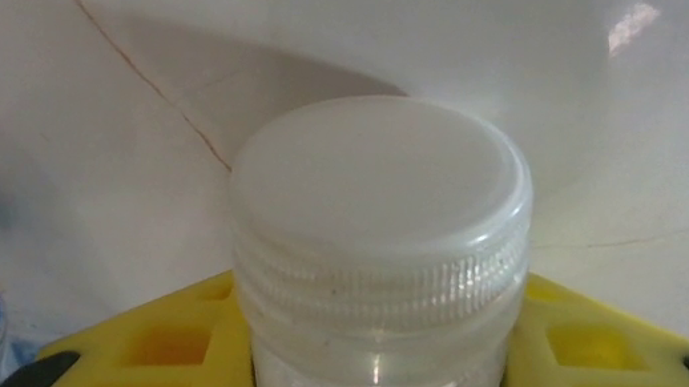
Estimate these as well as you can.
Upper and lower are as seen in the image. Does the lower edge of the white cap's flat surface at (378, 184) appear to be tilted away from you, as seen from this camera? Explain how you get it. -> Normal (right, down, forward): (-0.04, -0.72, -0.69)
Result: No
